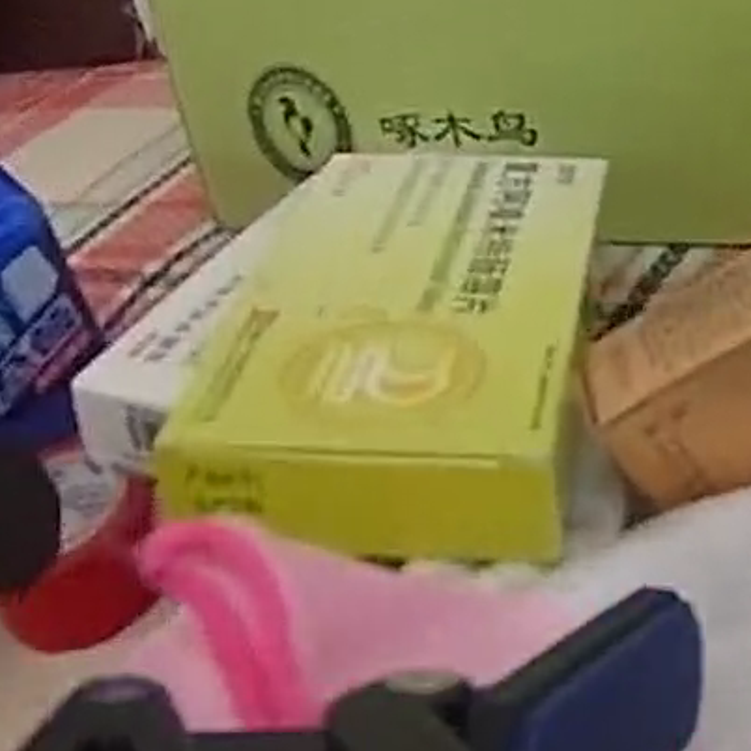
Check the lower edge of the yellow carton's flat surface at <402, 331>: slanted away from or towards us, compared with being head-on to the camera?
Towards
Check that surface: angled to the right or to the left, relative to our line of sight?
Left
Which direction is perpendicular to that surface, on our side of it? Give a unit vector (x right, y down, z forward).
x=-0.12, y=-0.86, z=-0.49
